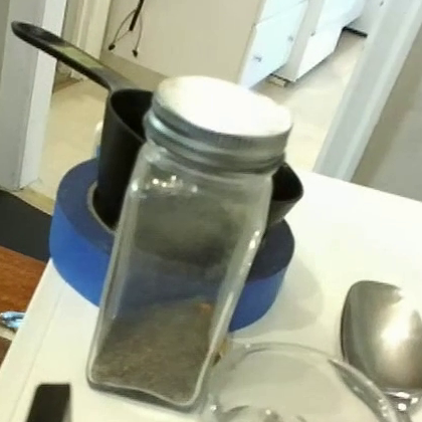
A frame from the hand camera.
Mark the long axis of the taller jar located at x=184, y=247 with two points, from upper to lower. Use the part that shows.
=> x=233, y=83 and x=138, y=401
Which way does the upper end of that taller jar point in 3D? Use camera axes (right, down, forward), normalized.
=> (0.26, -0.86, -0.43)
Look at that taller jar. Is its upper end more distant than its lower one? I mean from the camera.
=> nope
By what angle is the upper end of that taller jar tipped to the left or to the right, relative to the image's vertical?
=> 17° right
